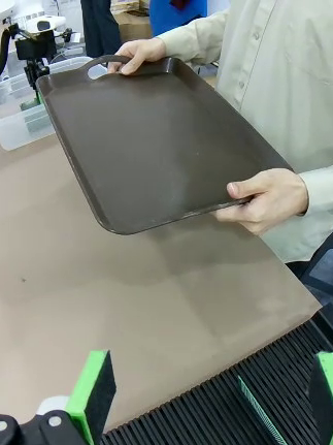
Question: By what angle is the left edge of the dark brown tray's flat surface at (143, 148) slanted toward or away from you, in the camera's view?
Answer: Toward by 9°

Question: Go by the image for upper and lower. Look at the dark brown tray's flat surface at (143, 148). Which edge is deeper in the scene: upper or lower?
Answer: Upper

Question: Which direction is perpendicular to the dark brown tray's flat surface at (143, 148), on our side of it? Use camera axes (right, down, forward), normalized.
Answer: (0.14, -0.64, -0.76)

